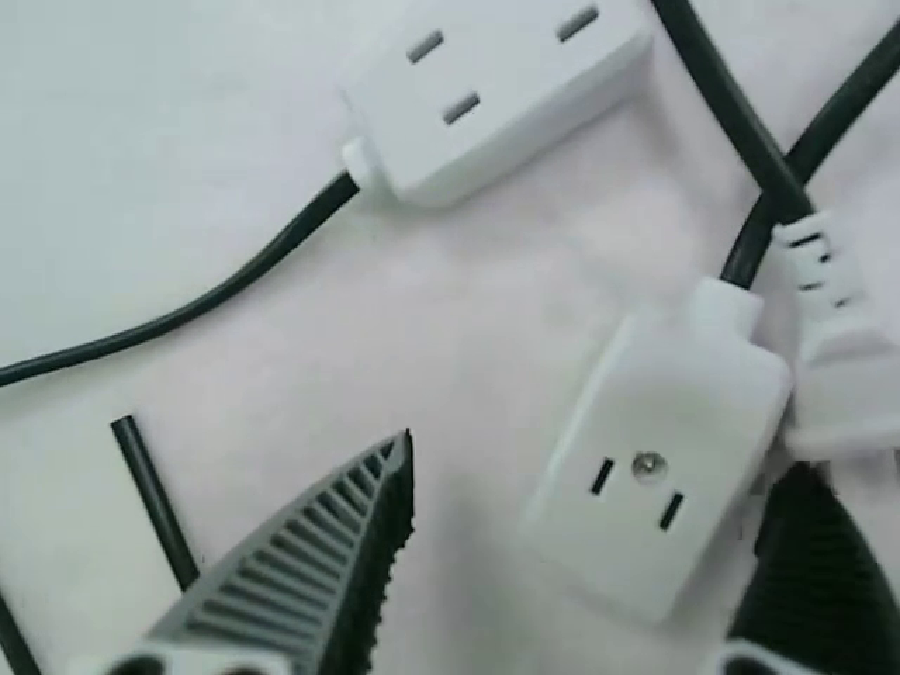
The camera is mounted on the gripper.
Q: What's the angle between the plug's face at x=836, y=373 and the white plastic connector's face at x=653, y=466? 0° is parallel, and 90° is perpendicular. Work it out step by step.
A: Normal (right, down, forward): (-0.28, 0.21, -0.93)
Other normal: (-0.27, 0.02, -0.96)
Result: 12 deg
